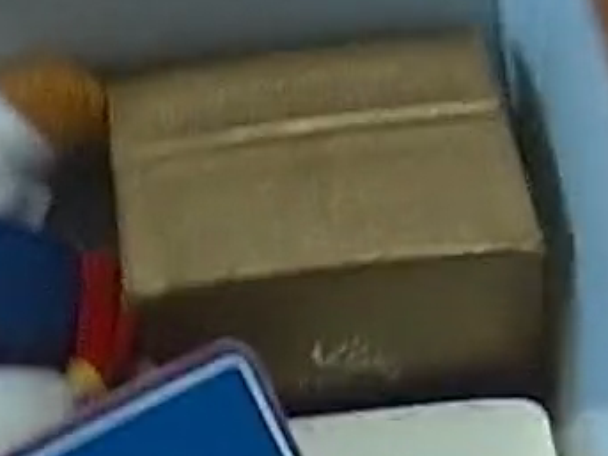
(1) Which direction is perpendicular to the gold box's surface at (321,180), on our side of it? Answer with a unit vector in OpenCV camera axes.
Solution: [-0.13, -0.54, -0.83]
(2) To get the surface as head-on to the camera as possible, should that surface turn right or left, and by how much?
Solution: turn it right by 8°
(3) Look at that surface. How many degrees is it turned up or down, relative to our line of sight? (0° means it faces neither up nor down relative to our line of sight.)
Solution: up by 35°
